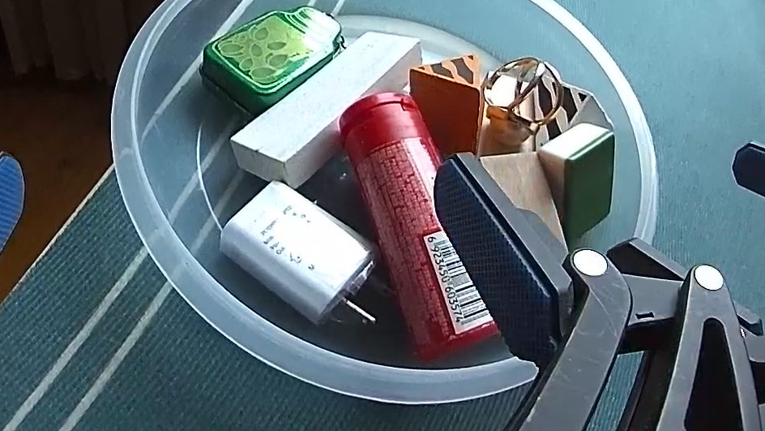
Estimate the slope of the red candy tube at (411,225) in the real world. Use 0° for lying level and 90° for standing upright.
7°
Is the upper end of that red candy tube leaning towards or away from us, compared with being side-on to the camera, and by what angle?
15° away from us
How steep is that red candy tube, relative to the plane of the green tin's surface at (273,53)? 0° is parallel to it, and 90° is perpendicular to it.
12°
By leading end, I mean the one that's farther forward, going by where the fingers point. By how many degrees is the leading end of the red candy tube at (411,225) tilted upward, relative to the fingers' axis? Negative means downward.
30
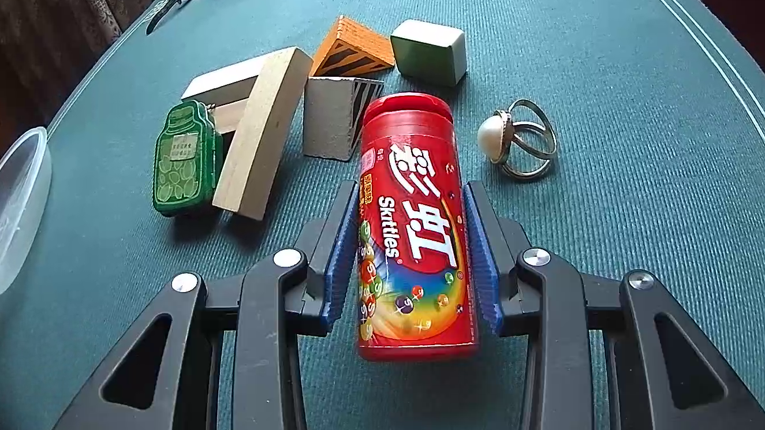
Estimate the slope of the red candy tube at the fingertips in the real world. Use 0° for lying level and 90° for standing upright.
10°
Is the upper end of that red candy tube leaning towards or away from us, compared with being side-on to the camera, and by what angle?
19° away from us
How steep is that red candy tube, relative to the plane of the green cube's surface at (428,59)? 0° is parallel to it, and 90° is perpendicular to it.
58°
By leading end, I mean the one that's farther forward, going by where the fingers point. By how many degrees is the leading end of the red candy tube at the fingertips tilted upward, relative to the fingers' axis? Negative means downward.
38
